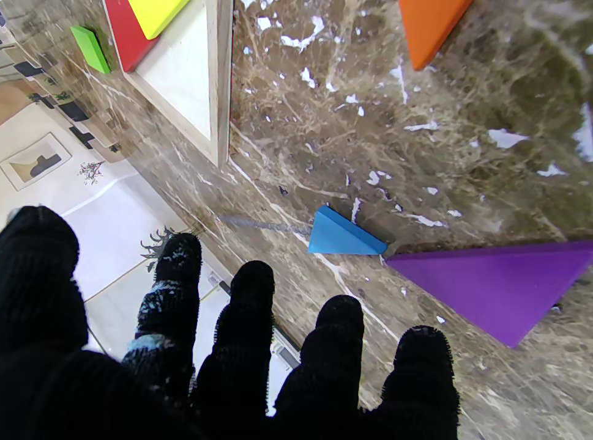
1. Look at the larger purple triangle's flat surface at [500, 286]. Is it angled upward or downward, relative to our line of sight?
Downward
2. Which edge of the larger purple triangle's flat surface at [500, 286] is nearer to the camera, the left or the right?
The right edge
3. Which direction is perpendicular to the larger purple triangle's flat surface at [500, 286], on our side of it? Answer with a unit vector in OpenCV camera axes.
[-0.71, 0.49, -0.51]
